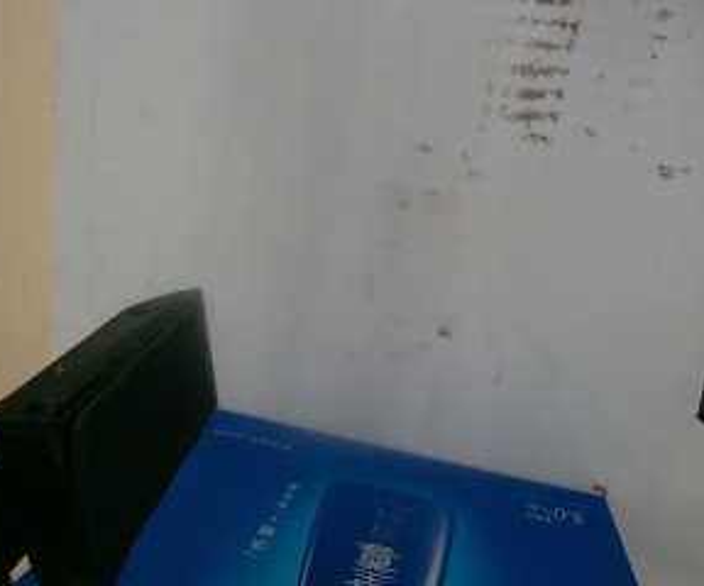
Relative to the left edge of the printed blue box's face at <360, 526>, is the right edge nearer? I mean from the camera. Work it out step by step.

Normal (right, down, forward): (0.15, -0.95, -0.27)
Result: No.

